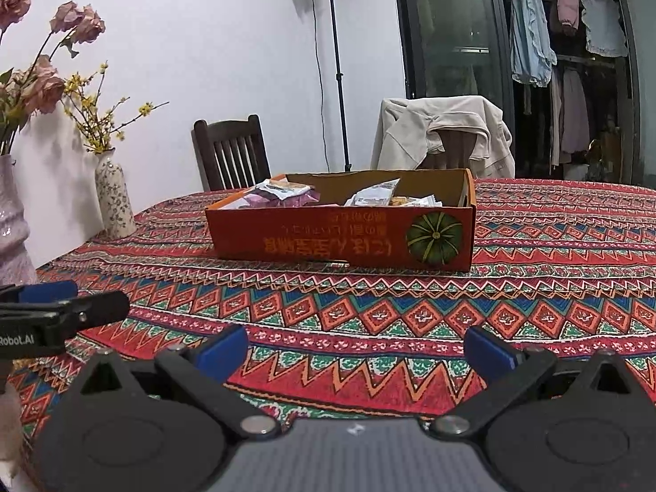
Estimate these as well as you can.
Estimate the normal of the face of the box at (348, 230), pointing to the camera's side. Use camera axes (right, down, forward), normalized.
x=-0.35, y=0.43, z=-0.83
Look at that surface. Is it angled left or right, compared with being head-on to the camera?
left
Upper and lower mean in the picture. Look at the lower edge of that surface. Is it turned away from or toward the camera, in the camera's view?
away
